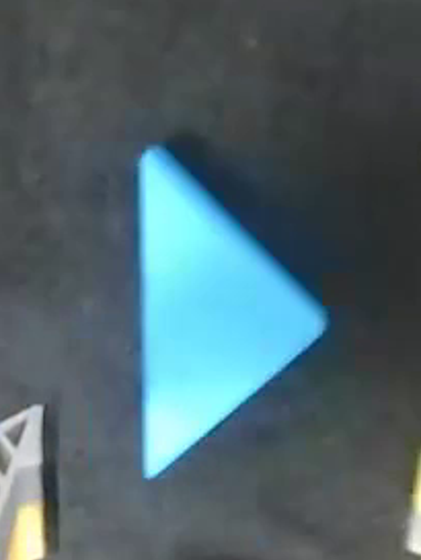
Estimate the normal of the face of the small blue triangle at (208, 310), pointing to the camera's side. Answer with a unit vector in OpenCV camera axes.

[-0.17, 0.16, -0.97]

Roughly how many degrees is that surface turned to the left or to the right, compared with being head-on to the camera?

10° left

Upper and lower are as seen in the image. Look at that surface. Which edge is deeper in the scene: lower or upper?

lower

